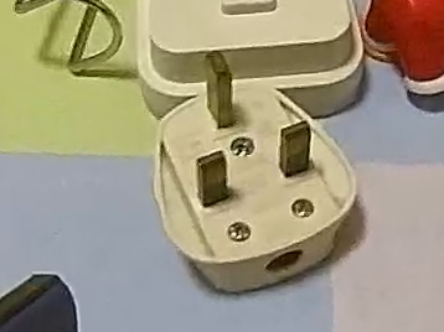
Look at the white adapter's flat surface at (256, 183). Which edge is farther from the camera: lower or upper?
the upper edge
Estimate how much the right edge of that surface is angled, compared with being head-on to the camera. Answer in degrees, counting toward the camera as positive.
-2
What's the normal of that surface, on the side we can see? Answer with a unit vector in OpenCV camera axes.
x=-0.01, y=-0.53, z=-0.85
